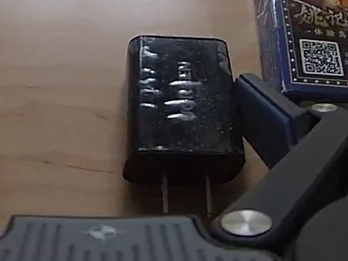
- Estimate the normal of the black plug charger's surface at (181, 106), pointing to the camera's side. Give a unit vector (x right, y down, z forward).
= (0.09, -0.47, -0.88)
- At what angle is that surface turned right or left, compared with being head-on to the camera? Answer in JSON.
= {"direction": "right", "degrees": 6}
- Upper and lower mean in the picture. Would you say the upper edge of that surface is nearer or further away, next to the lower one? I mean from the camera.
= further away
